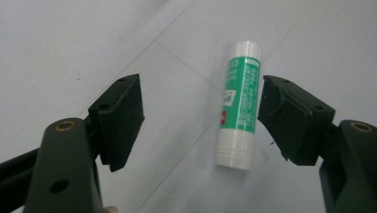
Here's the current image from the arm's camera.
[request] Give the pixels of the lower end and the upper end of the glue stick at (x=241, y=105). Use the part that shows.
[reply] (x=232, y=168) and (x=249, y=41)
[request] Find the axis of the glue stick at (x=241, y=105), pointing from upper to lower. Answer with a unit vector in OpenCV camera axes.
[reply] x=-0.19, y=0.95, z=-0.24
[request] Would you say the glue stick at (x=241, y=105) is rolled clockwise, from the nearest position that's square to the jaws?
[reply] Yep
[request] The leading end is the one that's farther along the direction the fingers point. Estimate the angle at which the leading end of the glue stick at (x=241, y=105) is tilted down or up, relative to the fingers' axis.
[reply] 58 deg up
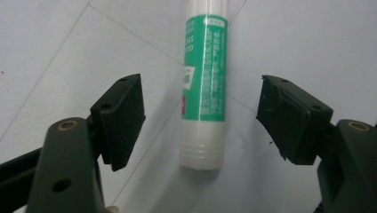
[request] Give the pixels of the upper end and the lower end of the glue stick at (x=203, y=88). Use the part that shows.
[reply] (x=207, y=0) and (x=200, y=170)
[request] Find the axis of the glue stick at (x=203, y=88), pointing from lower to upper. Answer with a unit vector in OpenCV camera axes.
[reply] x=0.04, y=-1.00, z=-0.01
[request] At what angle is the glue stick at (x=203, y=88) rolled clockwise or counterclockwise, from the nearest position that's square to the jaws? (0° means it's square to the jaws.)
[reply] 3 deg clockwise
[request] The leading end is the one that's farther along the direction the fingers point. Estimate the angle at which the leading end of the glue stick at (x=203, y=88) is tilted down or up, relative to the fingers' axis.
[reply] 73 deg up
